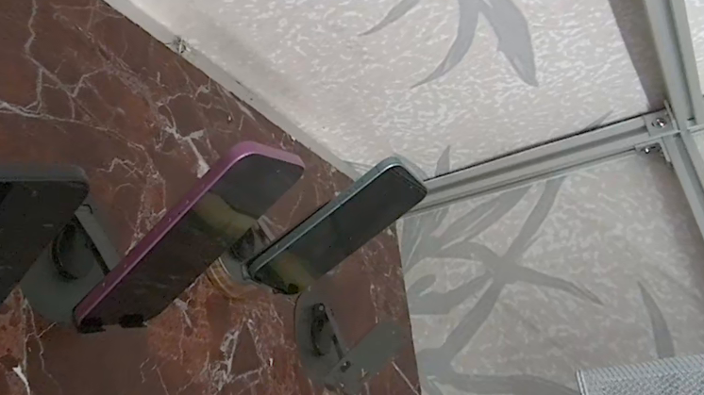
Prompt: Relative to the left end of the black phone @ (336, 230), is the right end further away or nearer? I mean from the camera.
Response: nearer

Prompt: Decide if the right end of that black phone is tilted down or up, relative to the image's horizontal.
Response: up

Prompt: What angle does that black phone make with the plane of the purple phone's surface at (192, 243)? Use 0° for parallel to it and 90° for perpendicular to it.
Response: 4 degrees

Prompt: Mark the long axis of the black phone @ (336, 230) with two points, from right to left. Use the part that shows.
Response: (416, 169) and (257, 290)

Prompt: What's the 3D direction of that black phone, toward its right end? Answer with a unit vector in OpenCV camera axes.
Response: (0.79, -0.58, -0.21)

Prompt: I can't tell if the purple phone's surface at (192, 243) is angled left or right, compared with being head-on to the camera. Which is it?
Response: right

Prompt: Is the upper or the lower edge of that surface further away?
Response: lower

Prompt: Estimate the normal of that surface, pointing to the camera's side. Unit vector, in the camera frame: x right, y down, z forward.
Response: (0.55, 0.77, -0.32)

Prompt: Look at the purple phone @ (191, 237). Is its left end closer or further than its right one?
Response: further

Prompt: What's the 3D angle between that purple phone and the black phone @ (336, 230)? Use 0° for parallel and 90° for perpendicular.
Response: 4 degrees

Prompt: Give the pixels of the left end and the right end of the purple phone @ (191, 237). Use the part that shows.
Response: (85, 337) and (289, 145)

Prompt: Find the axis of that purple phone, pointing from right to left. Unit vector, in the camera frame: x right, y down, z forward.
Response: (-0.75, 0.63, 0.21)

